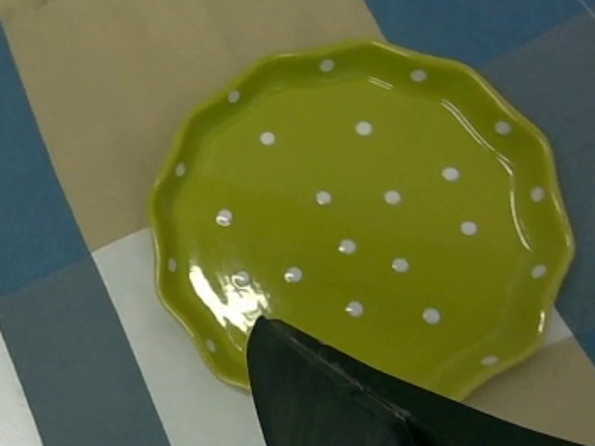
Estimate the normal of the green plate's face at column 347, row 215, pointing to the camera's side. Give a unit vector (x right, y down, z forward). x=0.06, y=-0.21, z=-0.98
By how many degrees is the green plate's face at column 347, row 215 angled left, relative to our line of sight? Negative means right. -7
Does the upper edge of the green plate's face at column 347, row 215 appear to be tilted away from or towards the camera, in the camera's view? away from the camera
